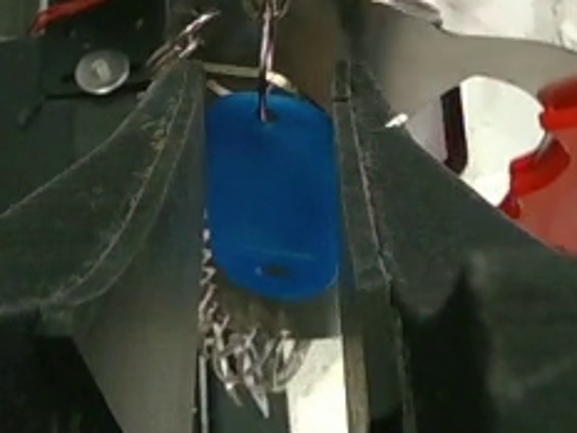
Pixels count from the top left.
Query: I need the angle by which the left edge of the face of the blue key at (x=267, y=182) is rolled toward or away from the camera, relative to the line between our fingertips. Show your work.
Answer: Normal (right, down, forward): (-0.11, 0.48, -0.87)
Line between the fingertips: (1.00, -0.01, -0.03)
Result: away by 5°
